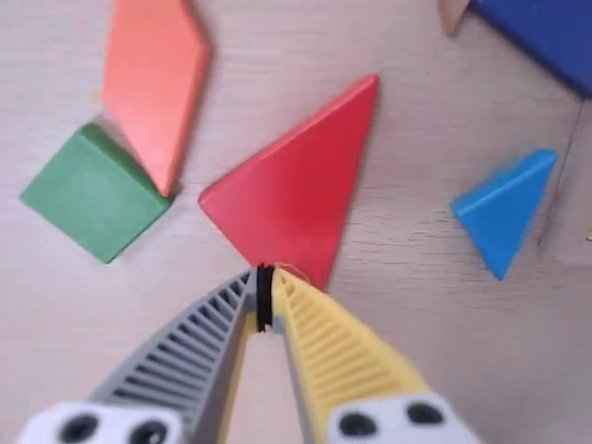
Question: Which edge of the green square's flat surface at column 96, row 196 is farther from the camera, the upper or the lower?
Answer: The lower edge

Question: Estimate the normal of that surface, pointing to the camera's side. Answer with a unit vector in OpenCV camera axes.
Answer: x=0.01, y=0.48, z=-0.88

